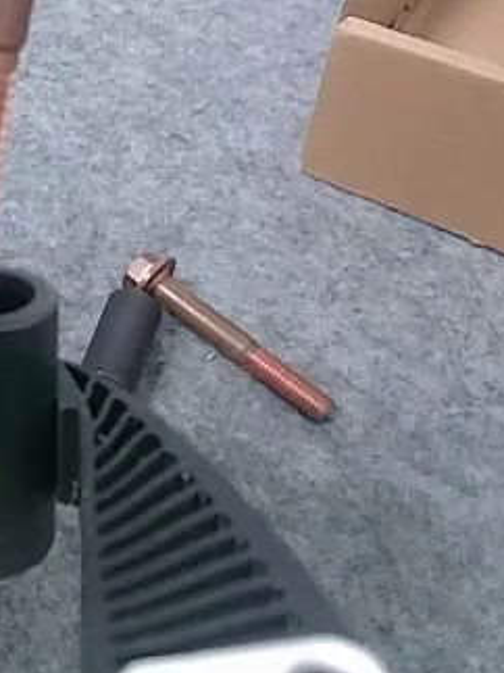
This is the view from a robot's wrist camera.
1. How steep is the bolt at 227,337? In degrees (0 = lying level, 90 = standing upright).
5°
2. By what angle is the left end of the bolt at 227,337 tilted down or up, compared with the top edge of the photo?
up by 38°
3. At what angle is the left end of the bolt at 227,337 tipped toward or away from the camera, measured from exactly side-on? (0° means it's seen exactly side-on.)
away by 11°
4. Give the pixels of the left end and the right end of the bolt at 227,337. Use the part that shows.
131,261 and 330,418
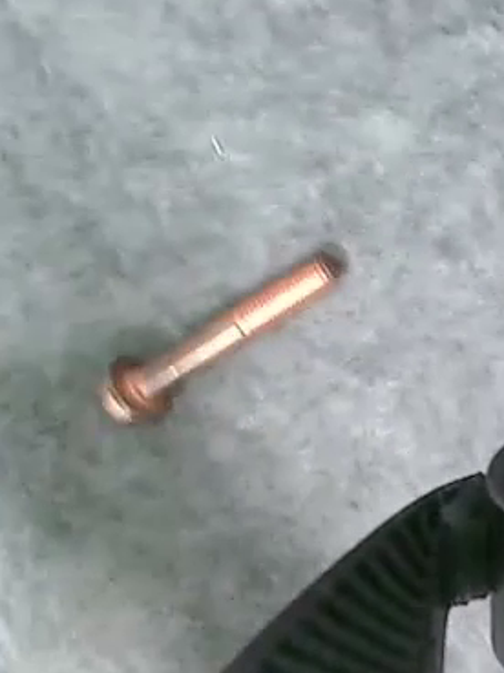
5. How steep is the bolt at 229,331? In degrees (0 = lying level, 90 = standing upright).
4°
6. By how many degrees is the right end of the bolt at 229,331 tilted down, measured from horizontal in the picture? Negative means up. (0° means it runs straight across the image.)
-33
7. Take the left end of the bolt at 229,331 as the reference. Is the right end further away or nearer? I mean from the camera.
nearer
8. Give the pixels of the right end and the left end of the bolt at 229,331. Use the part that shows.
340,259 and 107,411
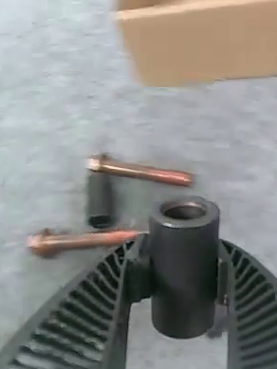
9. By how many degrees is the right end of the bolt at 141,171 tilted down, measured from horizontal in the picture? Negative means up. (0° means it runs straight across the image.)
11
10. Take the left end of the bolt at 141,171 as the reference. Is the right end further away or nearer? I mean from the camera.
nearer
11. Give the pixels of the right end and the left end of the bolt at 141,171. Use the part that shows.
192,181 and 87,161
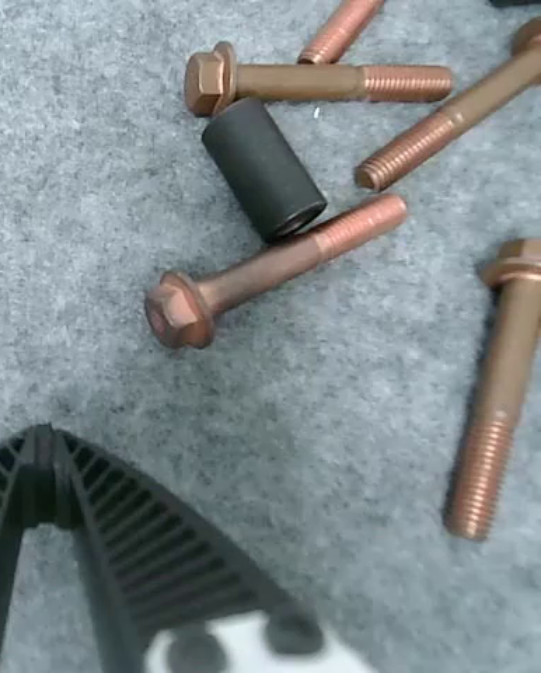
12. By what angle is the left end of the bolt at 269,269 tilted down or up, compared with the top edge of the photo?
down by 26°
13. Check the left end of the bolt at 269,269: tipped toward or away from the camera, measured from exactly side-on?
toward
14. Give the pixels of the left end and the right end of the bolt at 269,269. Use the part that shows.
150,327 and 405,203
